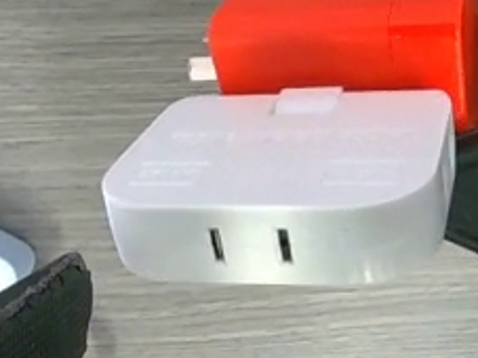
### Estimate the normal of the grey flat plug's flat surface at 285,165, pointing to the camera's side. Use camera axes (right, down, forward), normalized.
(-0.17, -0.87, -0.47)

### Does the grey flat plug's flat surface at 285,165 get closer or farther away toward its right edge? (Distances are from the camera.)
closer

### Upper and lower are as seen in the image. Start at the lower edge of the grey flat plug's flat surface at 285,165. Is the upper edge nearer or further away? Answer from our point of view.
further away

